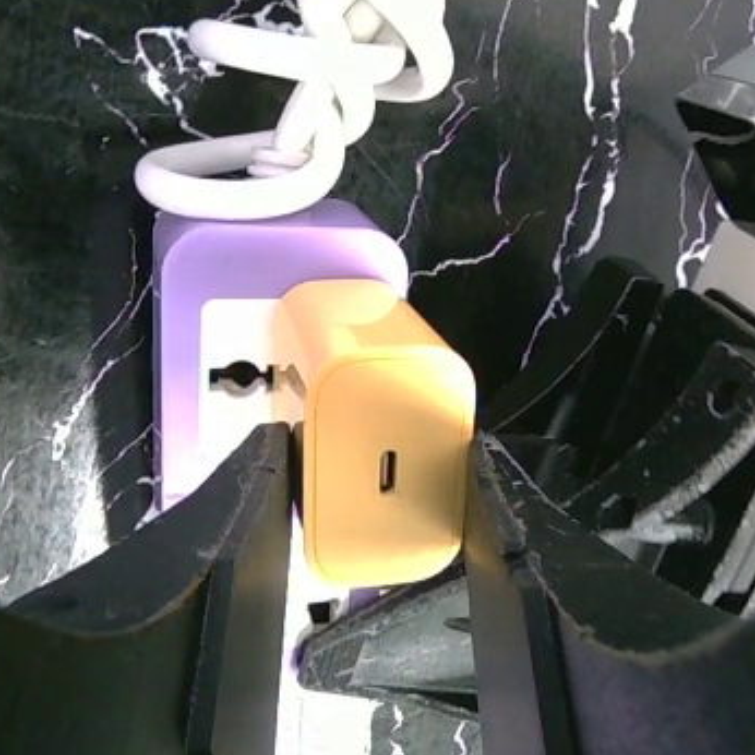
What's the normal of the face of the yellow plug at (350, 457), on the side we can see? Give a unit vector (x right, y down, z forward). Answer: [0.24, 0.25, -0.94]
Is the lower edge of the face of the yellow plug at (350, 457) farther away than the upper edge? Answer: Yes
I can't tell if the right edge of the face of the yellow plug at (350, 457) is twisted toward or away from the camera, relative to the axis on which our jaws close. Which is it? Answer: Away from the camera
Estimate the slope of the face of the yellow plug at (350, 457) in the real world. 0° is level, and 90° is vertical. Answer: 13 deg
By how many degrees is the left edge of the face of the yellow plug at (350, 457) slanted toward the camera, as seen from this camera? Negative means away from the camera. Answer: 13
